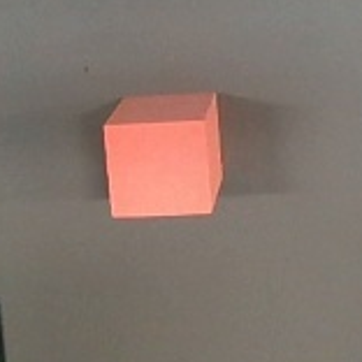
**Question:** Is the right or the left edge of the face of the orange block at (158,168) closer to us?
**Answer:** Right.

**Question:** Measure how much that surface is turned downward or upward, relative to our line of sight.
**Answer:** Down by 21 deg.

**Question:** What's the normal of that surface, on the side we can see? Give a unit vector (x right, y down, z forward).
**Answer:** (-0.12, 0.36, -0.92)

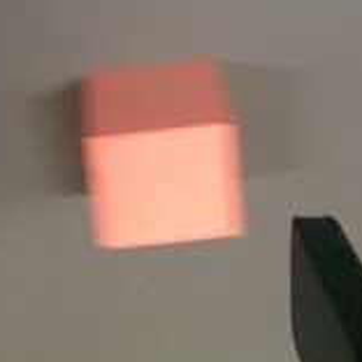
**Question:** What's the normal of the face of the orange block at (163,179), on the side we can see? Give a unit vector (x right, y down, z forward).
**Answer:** (0.14, 0.56, -0.82)

